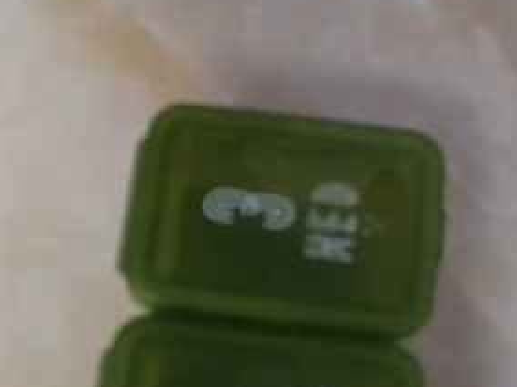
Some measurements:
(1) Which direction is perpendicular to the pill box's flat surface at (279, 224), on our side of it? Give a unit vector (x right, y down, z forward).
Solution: [0.01, -0.35, -0.93]
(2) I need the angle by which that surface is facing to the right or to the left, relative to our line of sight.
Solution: 2° to the right
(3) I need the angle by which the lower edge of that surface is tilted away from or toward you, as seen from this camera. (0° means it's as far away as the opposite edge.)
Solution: 19° toward me
